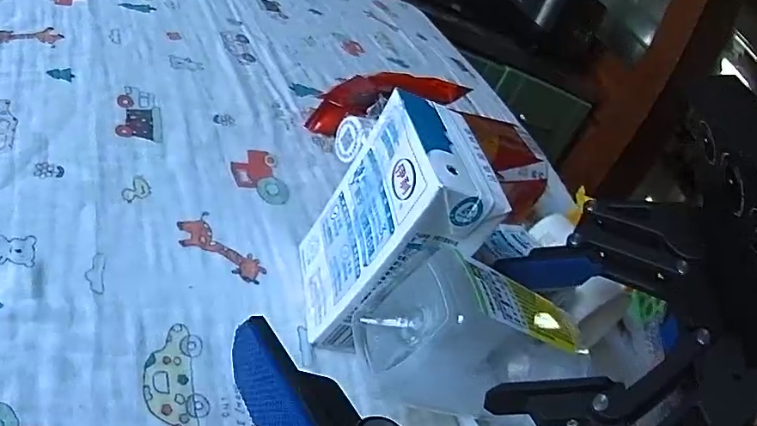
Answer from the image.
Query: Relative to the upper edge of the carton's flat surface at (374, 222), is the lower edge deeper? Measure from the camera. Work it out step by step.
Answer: Normal (right, down, forward): (-0.83, -0.19, -0.53)
Result: no
